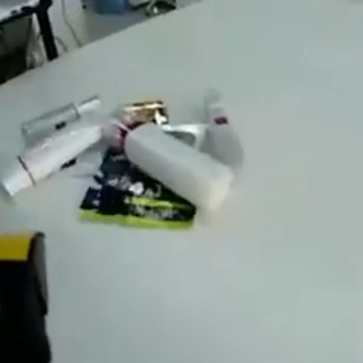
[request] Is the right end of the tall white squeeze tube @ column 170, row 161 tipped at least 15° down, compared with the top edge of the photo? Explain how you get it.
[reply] Ends: right column 226, row 196; left column 114, row 124
Result: yes
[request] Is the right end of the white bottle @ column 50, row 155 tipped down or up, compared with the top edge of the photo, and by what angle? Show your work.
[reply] Ends: right column 99, row 123; left column 2, row 188
Result: 34° up
